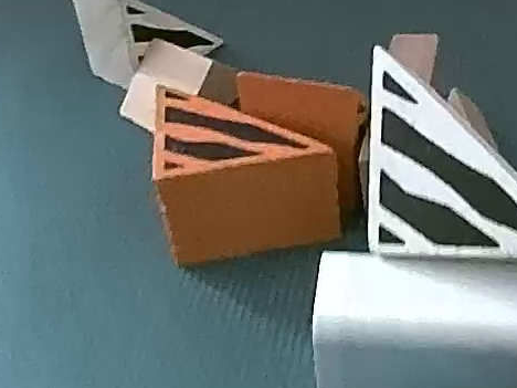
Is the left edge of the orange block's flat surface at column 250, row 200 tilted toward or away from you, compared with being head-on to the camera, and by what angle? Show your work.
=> Normal (right, down, forward): x=0.10, y=0.64, z=-0.76
Result: 7° toward me.
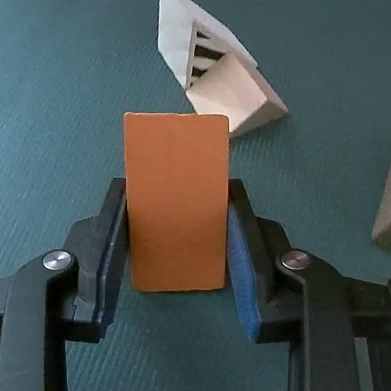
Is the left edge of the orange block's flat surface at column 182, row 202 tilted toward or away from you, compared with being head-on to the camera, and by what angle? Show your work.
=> Normal (right, down, forward): x=0.07, y=0.33, z=-0.94
Result: 2° toward me.
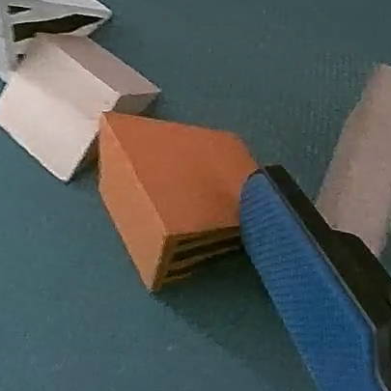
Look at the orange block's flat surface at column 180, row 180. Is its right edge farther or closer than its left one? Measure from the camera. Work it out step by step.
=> Normal (right, down, forward): x=0.41, y=-0.63, z=-0.66
Result: Farther.
